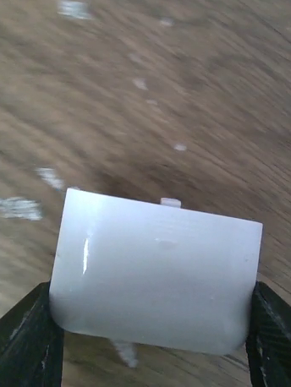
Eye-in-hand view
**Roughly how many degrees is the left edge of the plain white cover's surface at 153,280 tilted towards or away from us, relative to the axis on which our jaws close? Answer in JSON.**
{"direction": "towards", "degrees": 6}

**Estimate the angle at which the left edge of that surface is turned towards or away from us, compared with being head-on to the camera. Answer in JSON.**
{"direction": "towards", "degrees": 4}

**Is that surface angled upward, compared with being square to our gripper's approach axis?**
Yes

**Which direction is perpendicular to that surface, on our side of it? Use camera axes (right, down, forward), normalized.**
[0.04, -0.05, -1.00]

